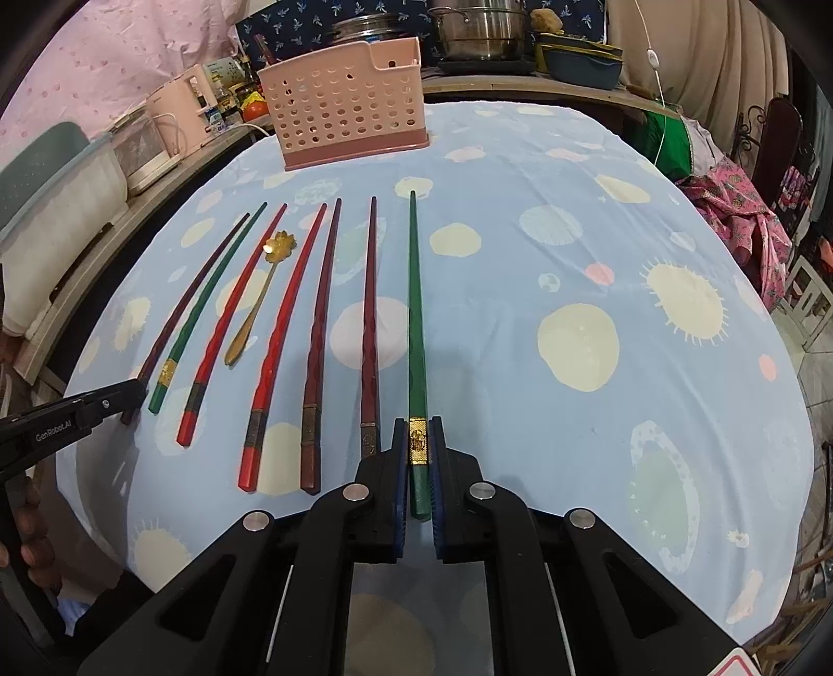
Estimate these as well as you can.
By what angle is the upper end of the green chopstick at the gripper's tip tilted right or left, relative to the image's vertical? Left by 1 deg.
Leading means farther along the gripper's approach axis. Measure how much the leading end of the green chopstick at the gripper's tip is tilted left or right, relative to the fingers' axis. Left by 2 deg.
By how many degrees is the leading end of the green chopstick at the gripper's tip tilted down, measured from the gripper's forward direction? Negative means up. -37
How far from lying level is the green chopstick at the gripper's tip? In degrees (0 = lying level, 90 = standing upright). 3 deg.
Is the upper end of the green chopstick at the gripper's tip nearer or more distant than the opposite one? More distant.
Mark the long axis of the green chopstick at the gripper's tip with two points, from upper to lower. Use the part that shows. (412, 191) and (420, 521)
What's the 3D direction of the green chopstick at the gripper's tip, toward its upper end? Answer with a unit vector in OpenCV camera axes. [-0.02, -0.76, 0.65]
